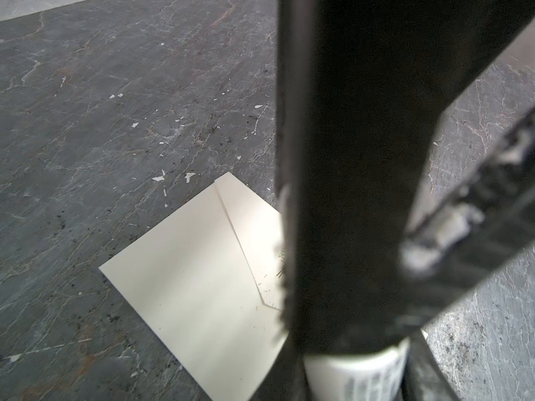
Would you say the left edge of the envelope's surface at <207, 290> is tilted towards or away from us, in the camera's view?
Away from us.
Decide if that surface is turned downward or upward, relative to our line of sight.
Upward.
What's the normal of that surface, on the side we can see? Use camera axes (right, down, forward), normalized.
x=-0.11, y=-0.51, z=-0.85
